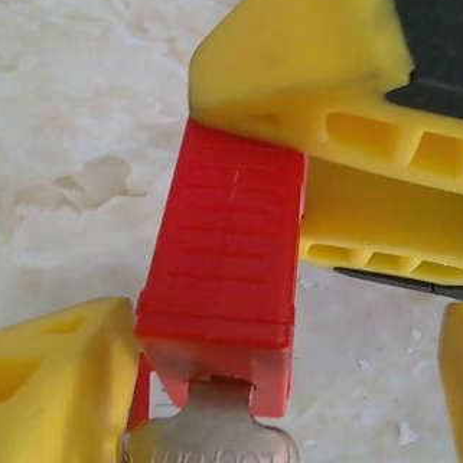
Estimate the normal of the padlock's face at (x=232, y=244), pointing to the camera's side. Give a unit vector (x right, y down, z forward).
[-0.04, -0.47, -0.88]
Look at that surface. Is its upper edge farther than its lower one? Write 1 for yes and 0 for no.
1
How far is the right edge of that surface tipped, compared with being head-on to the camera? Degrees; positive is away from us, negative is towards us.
-2
